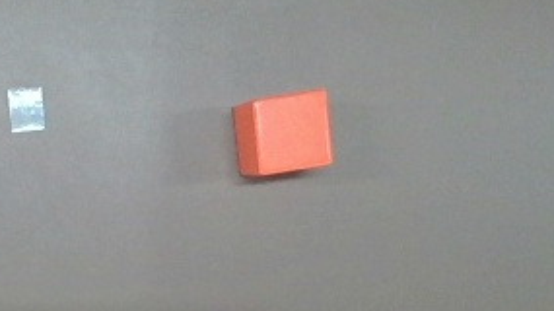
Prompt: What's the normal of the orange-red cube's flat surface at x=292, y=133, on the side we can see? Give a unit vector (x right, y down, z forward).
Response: [0.24, -0.02, -0.97]

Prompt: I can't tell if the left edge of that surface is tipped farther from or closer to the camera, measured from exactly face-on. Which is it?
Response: closer

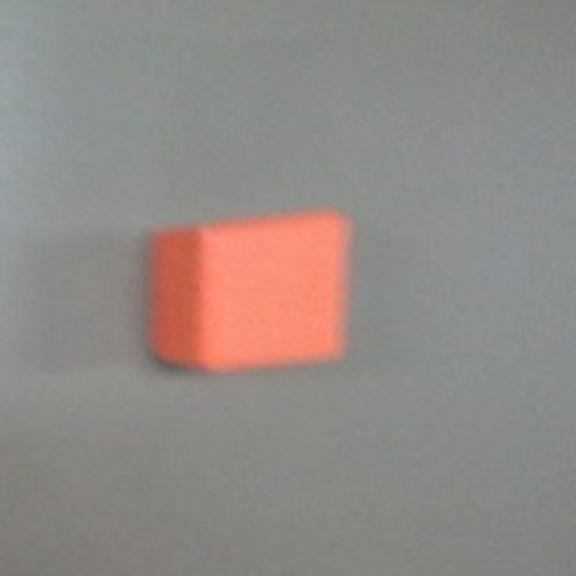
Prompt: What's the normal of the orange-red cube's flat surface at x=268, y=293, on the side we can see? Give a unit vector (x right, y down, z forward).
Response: [0.40, 0.05, -0.91]

